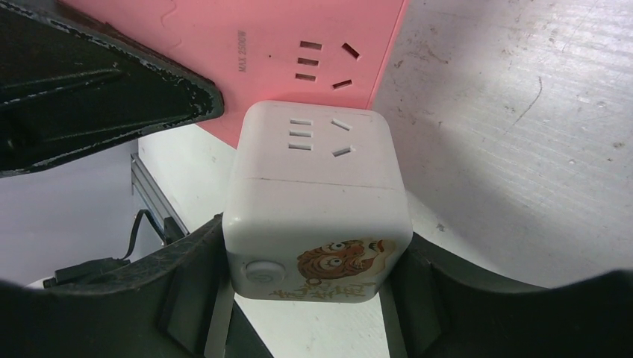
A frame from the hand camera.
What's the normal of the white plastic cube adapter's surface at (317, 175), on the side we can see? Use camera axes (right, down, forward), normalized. x=0.10, y=-0.62, z=-0.78
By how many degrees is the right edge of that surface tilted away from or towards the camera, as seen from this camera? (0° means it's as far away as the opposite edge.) away from the camera by 7°
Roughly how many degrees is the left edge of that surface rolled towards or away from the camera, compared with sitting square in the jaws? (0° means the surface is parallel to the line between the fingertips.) towards the camera by 5°
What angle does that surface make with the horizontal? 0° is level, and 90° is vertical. 70°
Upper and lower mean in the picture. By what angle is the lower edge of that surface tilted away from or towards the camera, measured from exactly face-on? towards the camera by 39°
